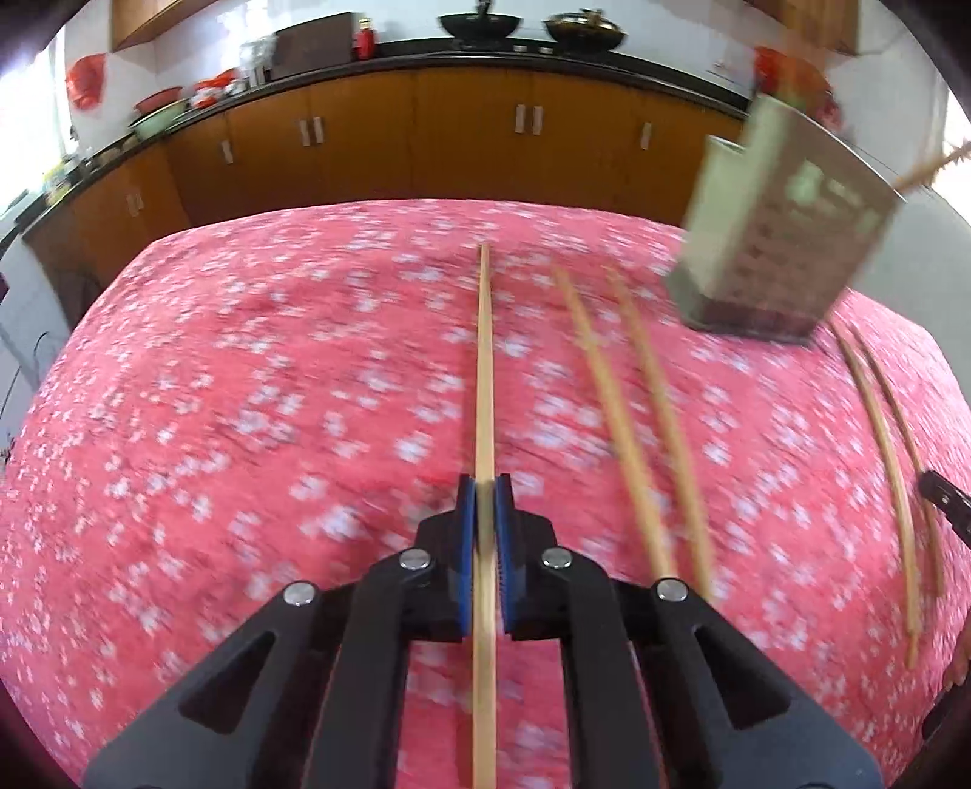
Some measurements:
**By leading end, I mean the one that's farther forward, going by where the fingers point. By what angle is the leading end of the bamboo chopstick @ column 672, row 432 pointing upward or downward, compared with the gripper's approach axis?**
up by 36°

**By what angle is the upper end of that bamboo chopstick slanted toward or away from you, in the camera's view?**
away by 35°

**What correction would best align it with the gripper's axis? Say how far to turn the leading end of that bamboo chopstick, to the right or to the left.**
turn it left by 1°

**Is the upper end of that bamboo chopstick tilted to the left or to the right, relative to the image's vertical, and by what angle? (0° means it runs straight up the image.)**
left by 17°

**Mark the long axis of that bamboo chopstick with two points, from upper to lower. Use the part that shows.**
column 610, row 270 and column 710, row 601

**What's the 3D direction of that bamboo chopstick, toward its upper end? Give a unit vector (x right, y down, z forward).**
[0.00, -0.78, 0.63]

